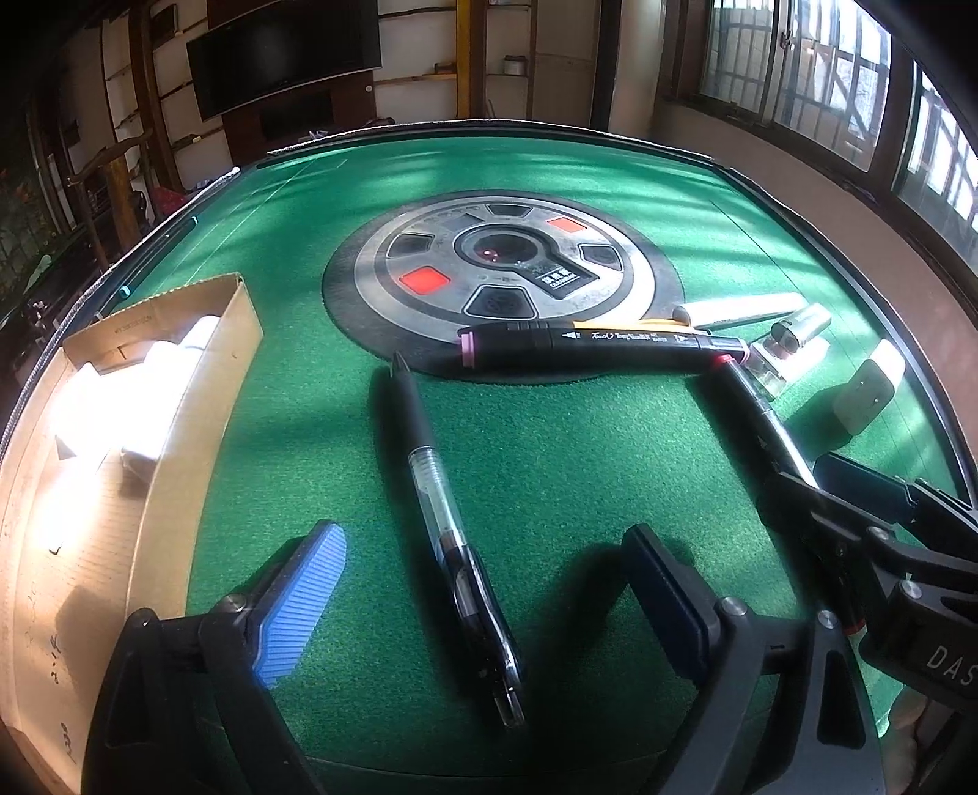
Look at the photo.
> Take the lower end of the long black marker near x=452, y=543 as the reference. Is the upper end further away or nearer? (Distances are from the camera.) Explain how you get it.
Ends: upper x=393, y=354; lower x=523, y=724
Axis, lower to upper (right, down, forward): x=-0.35, y=-0.72, z=0.60
Result: further away
